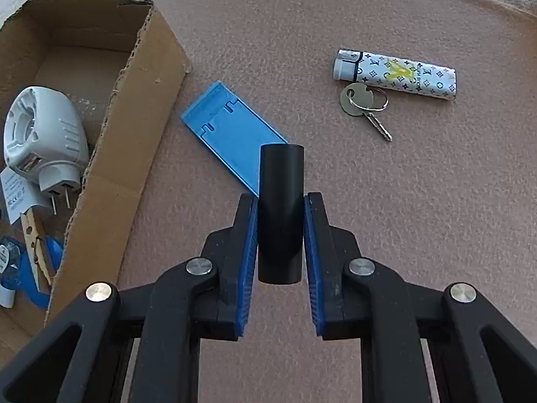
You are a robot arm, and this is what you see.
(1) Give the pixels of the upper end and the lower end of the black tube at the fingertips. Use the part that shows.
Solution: column 280, row 143 and column 279, row 284
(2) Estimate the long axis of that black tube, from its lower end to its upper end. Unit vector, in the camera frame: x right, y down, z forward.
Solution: [0.01, -1.00, -0.08]
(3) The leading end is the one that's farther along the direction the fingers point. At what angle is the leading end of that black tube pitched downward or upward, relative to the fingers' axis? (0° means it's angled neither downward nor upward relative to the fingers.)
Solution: up by 65 deg
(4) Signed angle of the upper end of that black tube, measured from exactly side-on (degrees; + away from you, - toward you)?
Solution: -7
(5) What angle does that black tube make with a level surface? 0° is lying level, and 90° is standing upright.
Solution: 13 deg
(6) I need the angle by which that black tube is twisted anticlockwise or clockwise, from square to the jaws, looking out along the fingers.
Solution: 0 deg
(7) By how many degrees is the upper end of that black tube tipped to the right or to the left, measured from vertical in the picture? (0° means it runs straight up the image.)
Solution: 0 deg
